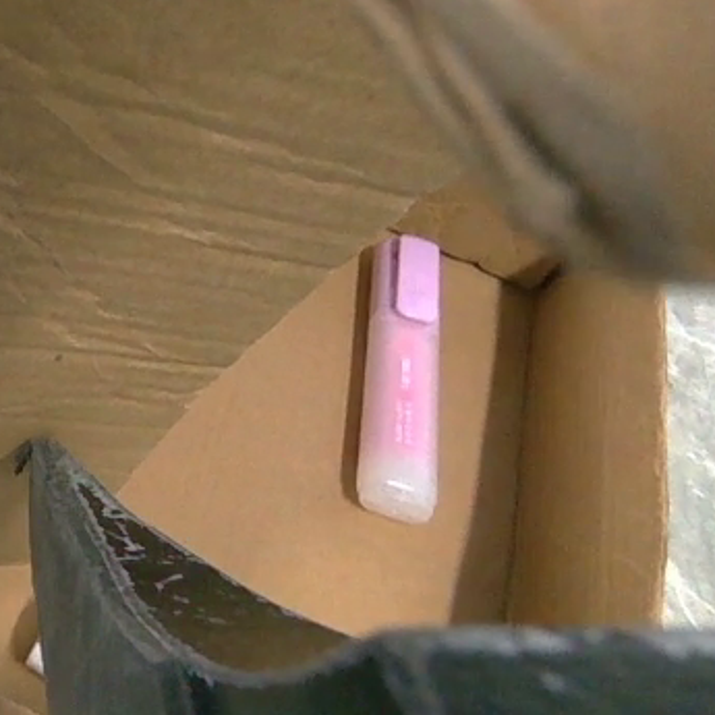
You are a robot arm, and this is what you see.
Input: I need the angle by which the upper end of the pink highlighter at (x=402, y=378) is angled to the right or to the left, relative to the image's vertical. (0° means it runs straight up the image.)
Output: 3° to the right
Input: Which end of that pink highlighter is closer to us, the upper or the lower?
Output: The lower end
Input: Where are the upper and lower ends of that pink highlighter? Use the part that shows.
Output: (x=410, y=237) and (x=394, y=520)
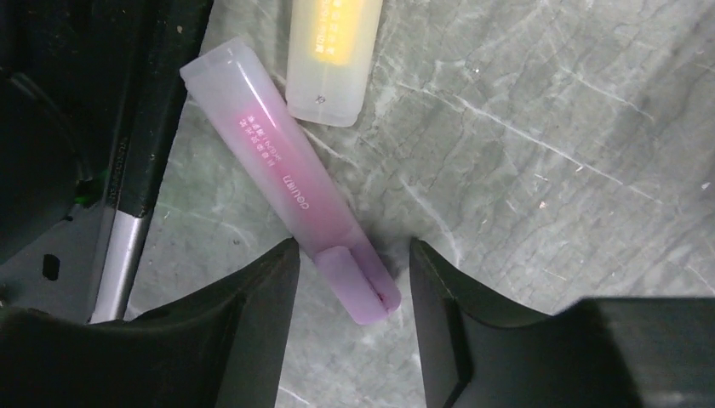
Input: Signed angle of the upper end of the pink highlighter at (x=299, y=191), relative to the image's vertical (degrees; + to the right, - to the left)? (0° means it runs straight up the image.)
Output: -34
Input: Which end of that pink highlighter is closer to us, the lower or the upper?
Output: The upper end
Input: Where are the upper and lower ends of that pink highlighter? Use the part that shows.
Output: (x=205, y=52) and (x=385, y=317)
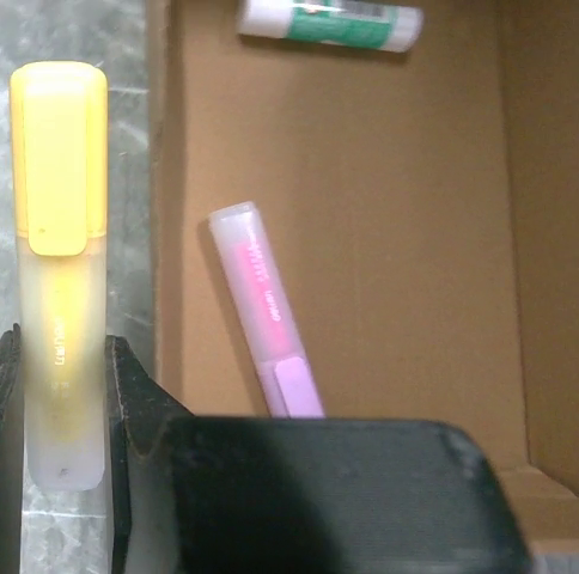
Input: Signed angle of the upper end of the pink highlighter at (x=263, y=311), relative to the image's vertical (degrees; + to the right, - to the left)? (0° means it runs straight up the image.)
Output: -18
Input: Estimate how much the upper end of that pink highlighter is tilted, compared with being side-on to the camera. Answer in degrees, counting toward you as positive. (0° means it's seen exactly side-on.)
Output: 3
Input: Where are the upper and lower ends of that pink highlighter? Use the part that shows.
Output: (x=230, y=206) and (x=298, y=421)
